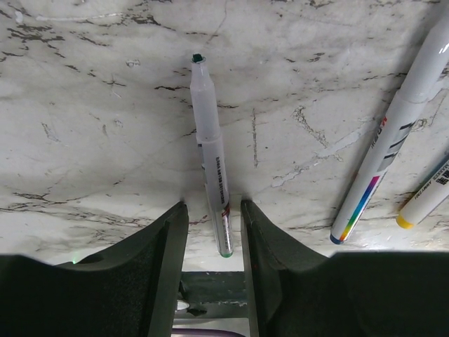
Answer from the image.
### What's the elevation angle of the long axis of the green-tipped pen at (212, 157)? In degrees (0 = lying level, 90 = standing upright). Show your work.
Ends: lower (226, 257); upper (196, 53)
Axis, upper to lower (right, down, forward): x=0.08, y=0.70, z=0.71
Up: x=0.00, y=0.74, z=-0.68
Result: 2 degrees

